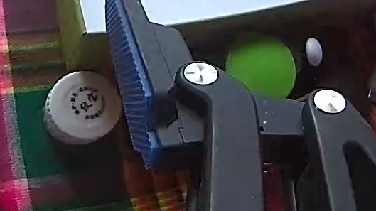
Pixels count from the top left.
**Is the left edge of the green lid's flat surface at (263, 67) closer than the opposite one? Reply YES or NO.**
YES

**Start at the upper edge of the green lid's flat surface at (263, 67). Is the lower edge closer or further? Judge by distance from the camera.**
closer

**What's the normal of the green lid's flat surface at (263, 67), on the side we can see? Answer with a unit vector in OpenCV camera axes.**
(0.40, -0.27, -0.88)

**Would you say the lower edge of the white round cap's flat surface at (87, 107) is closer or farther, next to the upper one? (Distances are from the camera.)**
closer

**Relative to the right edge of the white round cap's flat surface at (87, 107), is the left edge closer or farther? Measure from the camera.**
closer

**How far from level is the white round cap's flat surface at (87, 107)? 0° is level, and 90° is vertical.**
2°

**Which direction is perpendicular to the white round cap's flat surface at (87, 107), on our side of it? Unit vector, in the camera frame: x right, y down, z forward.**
(0.39, -0.25, -0.89)

